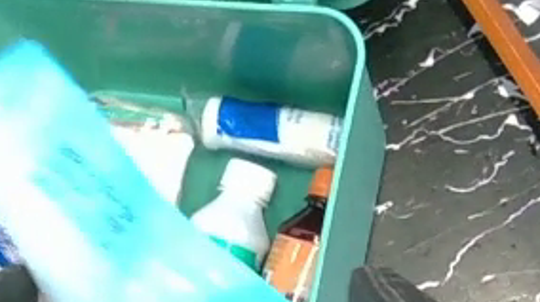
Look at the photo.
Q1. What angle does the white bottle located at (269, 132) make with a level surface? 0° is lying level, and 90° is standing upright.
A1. 4 degrees

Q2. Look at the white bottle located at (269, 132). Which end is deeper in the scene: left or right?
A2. The left end

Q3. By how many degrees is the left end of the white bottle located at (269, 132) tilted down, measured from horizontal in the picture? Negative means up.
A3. -9

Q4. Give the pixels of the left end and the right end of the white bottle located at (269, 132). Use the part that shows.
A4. (200, 121) and (339, 143)

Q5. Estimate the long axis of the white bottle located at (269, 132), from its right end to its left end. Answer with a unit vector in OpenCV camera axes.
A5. x=-0.96, y=-0.16, z=0.25

